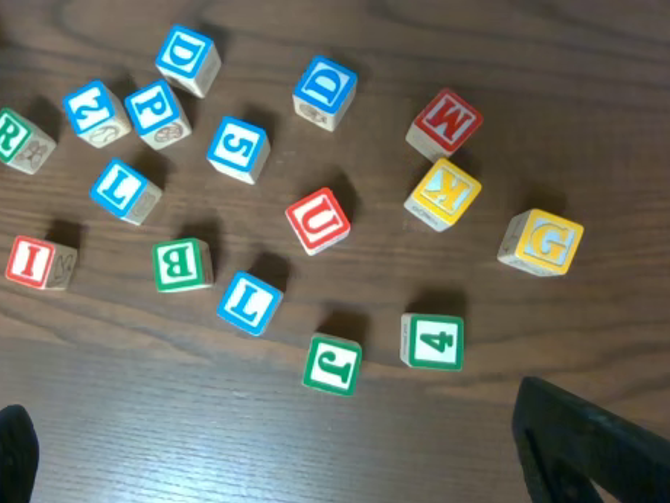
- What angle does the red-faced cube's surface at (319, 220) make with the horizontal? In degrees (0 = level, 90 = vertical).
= 2°
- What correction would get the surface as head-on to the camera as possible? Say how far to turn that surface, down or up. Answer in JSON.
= {"turn": "down", "degrees": 8}
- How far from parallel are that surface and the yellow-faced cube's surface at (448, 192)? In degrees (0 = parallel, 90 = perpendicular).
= 0°
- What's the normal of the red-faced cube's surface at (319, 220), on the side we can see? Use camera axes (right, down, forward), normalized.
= [0.01, -0.07, -1.00]
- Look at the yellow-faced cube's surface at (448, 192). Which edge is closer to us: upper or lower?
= the lower edge
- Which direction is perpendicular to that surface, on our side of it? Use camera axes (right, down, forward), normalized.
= [0.01, -0.08, -1.00]
